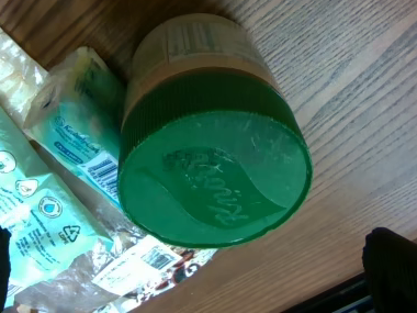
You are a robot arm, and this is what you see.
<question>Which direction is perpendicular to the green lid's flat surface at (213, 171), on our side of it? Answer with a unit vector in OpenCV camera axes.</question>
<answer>[0.10, 0.64, -0.76]</answer>
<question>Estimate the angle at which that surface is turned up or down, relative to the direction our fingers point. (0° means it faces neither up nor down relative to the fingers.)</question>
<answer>down by 9 deg</answer>
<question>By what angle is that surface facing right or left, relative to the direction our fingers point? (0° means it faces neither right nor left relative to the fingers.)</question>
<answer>right by 5 deg</answer>
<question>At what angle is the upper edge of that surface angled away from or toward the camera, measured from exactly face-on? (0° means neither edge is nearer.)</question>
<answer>toward the camera by 43 deg</answer>
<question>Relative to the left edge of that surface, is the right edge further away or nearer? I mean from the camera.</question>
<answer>further away</answer>
